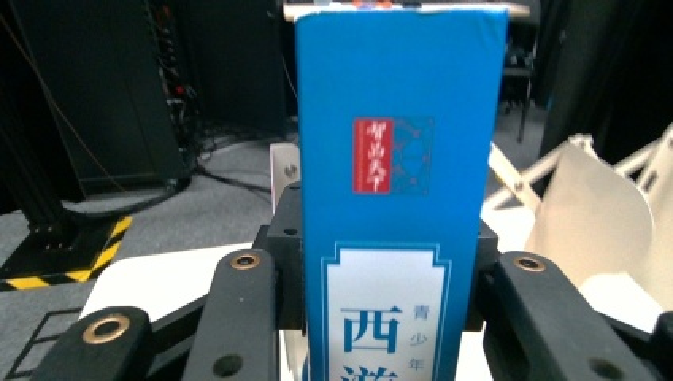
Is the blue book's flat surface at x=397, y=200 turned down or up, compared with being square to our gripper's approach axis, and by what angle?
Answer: 1° down
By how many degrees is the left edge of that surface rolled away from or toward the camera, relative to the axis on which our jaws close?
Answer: 3° away
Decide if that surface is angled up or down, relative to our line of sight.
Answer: down
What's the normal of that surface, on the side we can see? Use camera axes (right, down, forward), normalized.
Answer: (-0.04, 0.32, -0.95)
